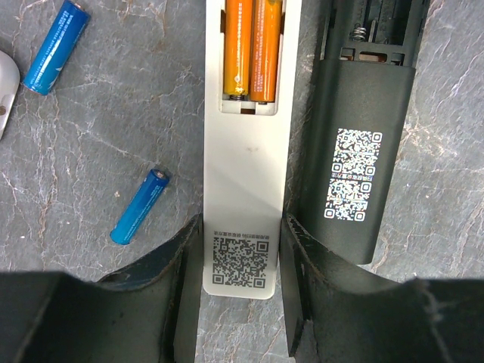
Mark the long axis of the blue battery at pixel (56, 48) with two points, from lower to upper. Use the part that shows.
(33, 90) and (78, 5)
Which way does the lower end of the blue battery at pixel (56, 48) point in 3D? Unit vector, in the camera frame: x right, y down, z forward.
x=-0.61, y=0.75, z=0.25
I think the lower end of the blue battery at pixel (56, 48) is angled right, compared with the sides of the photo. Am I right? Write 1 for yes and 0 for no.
0
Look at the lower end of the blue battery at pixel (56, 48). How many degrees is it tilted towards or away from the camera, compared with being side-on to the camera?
14 degrees away
